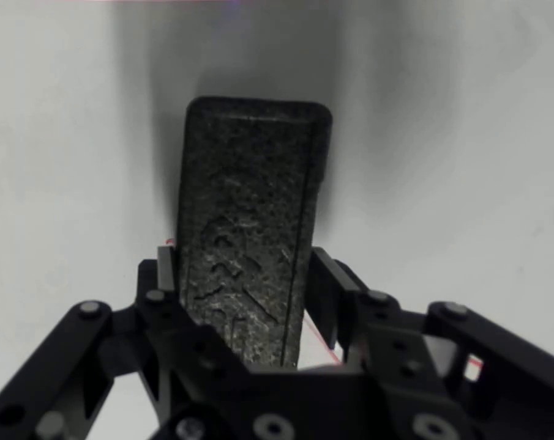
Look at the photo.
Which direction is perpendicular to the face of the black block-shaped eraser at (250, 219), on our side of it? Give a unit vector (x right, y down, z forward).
(0.17, 0.16, -0.97)
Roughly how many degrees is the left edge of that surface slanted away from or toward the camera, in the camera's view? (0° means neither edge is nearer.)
Toward by 6°
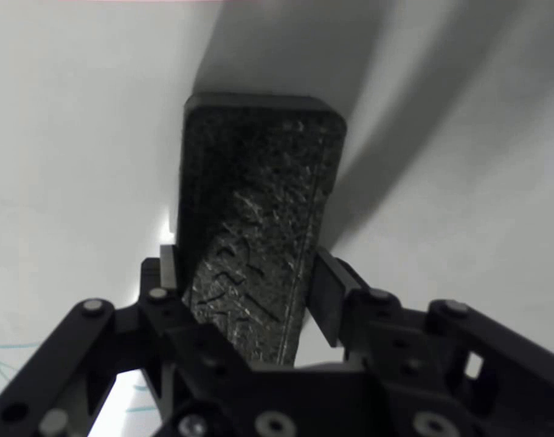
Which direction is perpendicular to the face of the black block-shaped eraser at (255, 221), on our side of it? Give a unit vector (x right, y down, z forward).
(0.18, 0.36, -0.91)
